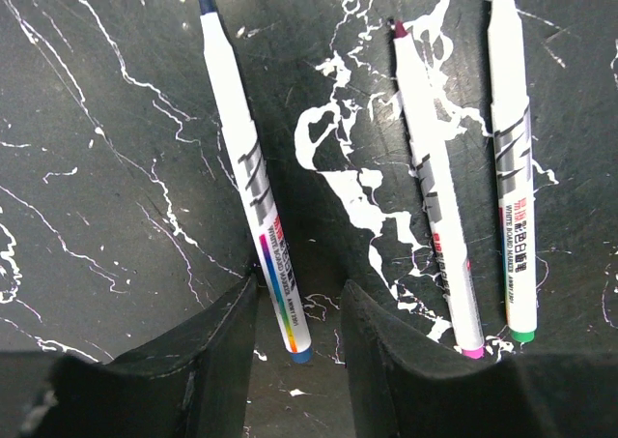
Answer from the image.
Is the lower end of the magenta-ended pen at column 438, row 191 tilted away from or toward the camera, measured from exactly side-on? away
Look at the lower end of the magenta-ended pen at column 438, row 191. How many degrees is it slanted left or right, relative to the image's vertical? right by 13°
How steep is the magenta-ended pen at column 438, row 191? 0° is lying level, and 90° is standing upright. 2°
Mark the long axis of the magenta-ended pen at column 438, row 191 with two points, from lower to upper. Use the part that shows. column 475, row 358 and column 398, row 21
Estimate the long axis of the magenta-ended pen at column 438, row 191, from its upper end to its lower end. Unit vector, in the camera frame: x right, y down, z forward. [0.35, 0.84, 0.41]
